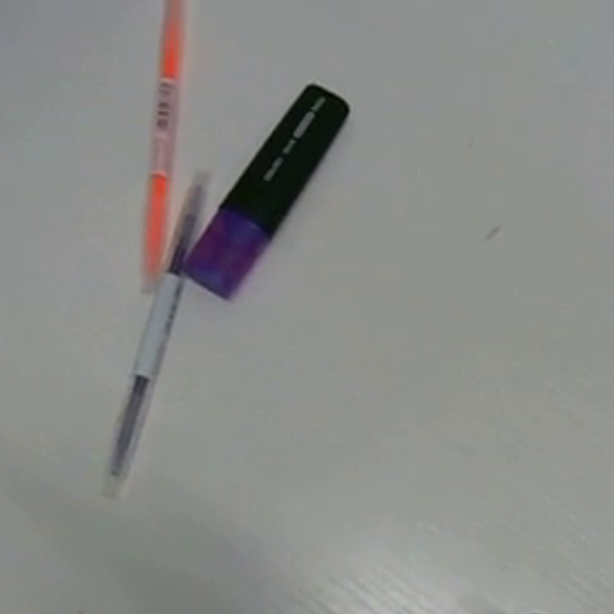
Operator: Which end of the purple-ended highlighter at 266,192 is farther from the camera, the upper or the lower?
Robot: the upper end
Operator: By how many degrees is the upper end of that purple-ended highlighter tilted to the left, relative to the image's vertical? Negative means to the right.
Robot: -34
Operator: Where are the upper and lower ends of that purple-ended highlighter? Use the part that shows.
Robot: 333,92 and 203,286
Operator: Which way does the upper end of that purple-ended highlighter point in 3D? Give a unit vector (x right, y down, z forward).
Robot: [0.53, -0.79, 0.31]
